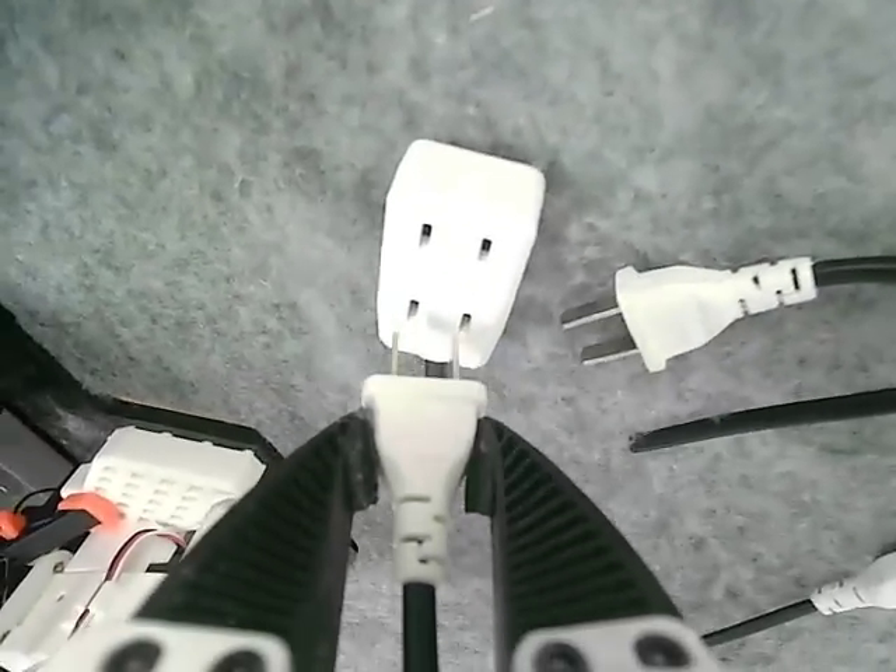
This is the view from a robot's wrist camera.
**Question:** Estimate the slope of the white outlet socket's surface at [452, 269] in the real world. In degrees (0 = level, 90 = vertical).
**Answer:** 1 deg.

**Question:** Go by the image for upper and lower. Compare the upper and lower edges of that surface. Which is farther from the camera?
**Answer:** Lower.

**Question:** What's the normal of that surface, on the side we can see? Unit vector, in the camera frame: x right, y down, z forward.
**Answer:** (-0.19, 0.58, -0.79)

